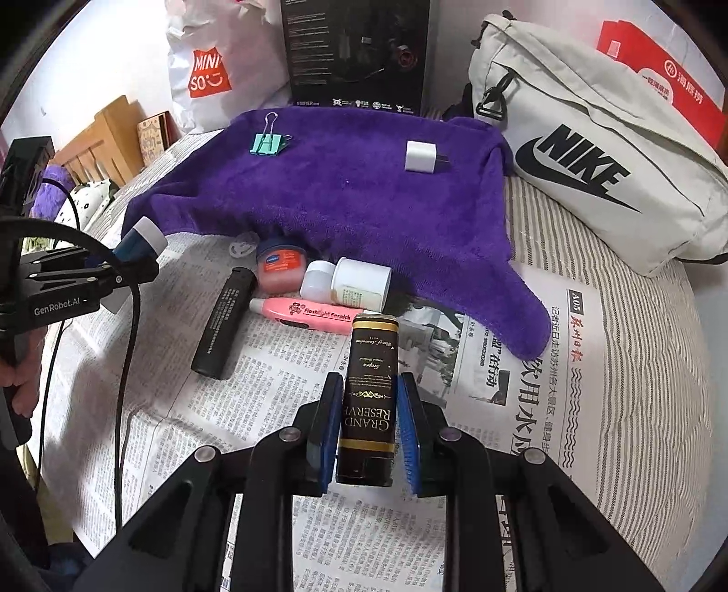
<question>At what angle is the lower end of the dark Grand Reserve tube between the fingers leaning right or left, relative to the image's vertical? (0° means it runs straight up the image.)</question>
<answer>left by 4 deg</answer>
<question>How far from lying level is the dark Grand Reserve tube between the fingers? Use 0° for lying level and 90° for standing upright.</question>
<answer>3 deg</answer>
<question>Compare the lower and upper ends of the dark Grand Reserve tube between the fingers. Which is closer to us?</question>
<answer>lower</answer>
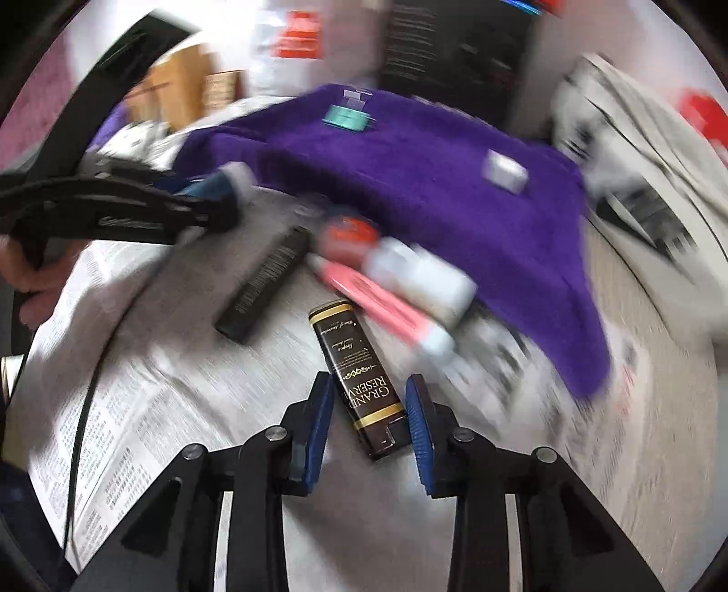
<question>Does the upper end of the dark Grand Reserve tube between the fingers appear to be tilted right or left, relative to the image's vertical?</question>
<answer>left</answer>
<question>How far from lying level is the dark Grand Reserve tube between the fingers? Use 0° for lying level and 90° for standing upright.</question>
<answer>2 deg</answer>
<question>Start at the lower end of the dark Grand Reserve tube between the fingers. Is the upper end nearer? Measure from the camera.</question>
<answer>no</answer>
